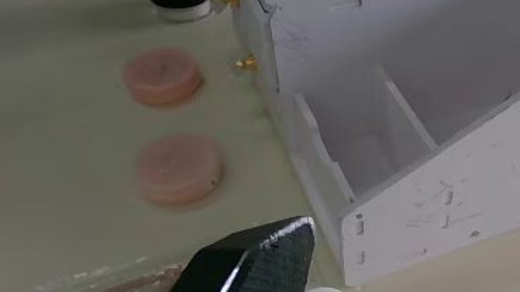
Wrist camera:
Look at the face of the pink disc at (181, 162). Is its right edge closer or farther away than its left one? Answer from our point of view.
closer

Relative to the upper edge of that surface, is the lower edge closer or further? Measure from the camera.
closer

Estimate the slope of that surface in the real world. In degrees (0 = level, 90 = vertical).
4°

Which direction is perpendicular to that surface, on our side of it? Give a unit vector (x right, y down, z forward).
[-0.15, -0.69, -0.71]

